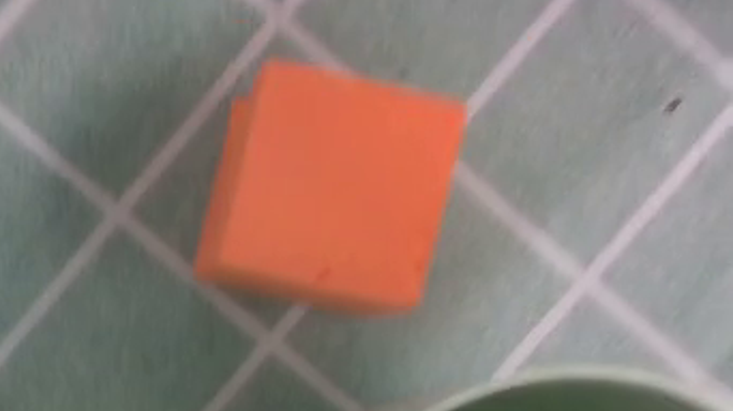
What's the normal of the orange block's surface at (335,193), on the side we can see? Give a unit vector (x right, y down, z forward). [0.22, -0.20, -0.96]
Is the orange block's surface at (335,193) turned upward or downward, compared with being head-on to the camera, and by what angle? 12° upward
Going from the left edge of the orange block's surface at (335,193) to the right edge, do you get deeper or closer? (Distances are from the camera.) deeper
